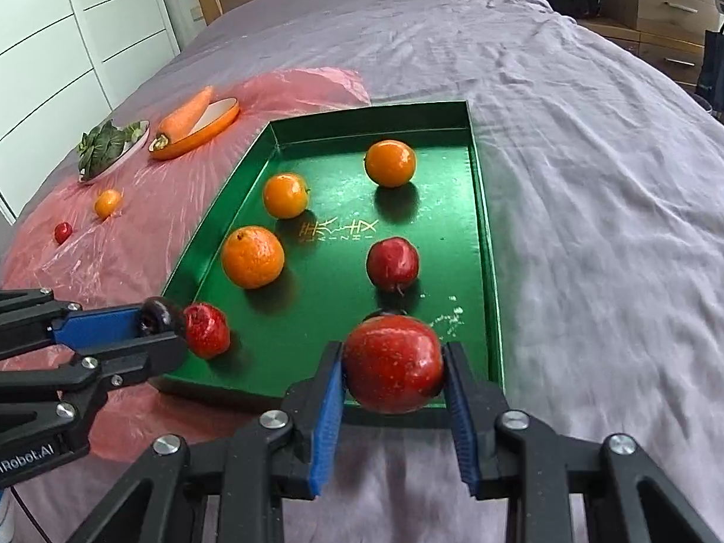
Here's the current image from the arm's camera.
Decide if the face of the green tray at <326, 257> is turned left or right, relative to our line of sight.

left

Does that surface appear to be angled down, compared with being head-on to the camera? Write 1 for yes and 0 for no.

0

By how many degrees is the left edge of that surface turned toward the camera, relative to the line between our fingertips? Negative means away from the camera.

-8

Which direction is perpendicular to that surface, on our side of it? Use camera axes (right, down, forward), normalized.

(-0.20, -0.64, -0.74)

